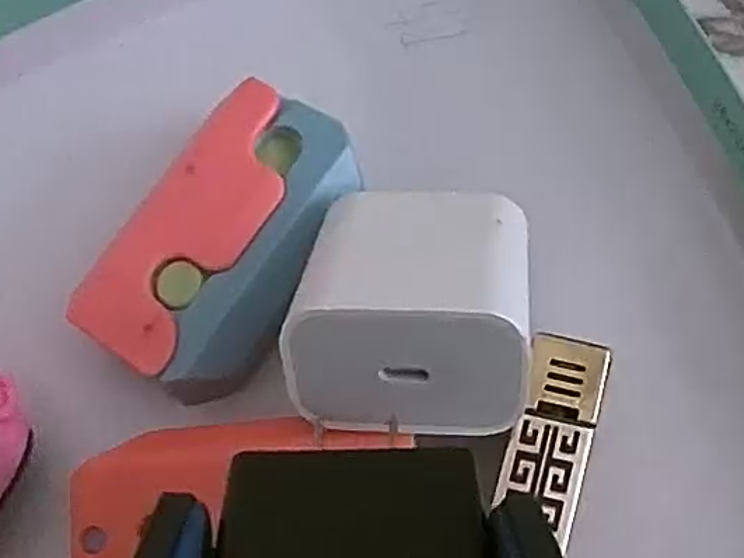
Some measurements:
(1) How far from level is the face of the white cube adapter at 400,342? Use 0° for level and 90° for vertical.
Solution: 53 degrees
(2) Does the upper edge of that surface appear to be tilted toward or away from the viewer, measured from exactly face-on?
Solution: Toward
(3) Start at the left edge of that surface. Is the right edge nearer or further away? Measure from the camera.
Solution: Nearer
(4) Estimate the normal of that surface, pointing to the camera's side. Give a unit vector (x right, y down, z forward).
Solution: [-0.15, 0.52, -0.84]
